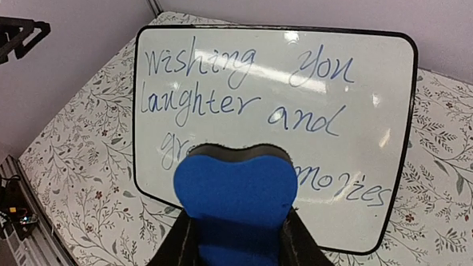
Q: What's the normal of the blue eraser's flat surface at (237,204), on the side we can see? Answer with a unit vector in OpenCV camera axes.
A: x=-0.05, y=0.25, z=-0.97
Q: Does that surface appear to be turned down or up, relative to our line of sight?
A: Down.
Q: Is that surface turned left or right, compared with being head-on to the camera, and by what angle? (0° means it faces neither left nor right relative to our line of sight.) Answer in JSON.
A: {"direction": "left", "degrees": 3}
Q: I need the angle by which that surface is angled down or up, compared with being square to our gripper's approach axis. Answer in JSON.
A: {"direction": "up", "degrees": 23}
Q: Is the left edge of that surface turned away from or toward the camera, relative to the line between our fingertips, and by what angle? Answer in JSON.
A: {"direction": "away", "degrees": 3}
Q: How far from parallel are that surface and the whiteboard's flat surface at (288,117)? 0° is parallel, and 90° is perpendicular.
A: 22 deg.
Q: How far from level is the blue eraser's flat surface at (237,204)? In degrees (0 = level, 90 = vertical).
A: 48 deg.
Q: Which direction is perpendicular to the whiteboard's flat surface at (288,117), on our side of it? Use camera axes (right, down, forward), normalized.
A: x=-0.41, y=0.21, z=-0.89
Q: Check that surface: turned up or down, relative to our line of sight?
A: Down.
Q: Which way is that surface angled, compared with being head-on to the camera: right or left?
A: Left.
